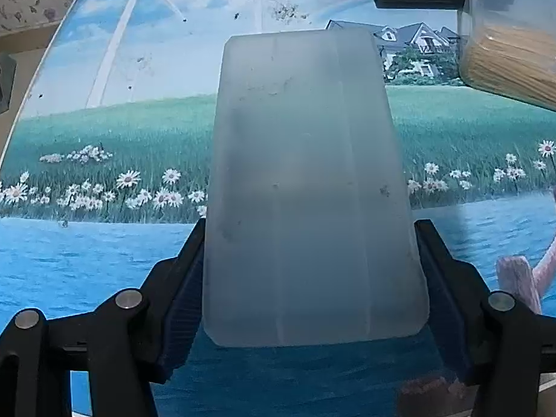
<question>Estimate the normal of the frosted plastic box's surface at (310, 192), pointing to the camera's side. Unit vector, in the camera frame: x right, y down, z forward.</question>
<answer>[-0.10, -0.37, -0.92]</answer>
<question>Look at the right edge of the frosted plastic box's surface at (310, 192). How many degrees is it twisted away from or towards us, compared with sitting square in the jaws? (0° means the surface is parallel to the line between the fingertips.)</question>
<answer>Towards by 2°</answer>
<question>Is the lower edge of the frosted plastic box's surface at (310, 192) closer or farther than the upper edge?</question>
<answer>Closer</answer>
